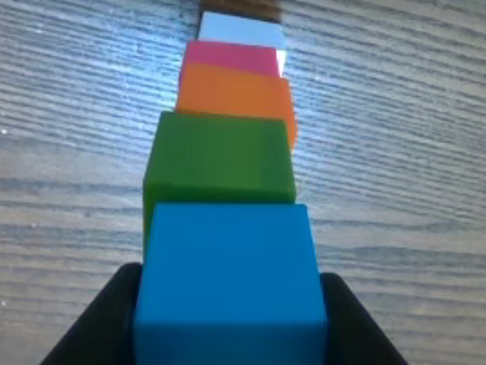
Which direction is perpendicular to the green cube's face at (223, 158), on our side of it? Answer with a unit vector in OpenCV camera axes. x=0.06, y=-0.78, z=-0.62
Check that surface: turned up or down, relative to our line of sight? up
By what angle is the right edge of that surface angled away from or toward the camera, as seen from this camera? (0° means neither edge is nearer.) away by 4 degrees
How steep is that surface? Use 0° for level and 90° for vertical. 84 degrees
